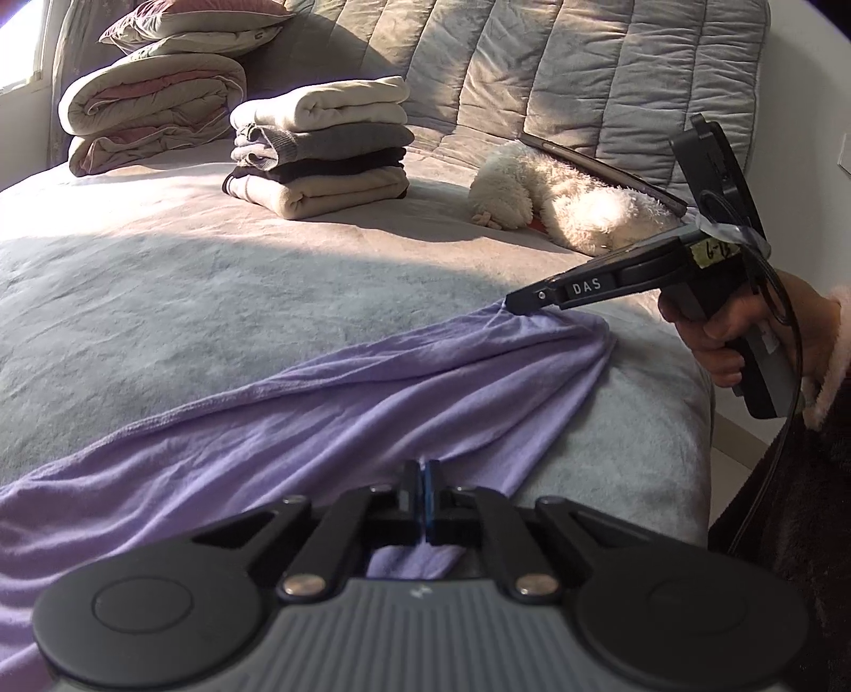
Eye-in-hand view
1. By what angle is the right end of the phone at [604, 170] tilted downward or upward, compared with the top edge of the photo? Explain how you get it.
Ends: right [687, 210]; left [518, 138]
Result: 23 degrees down
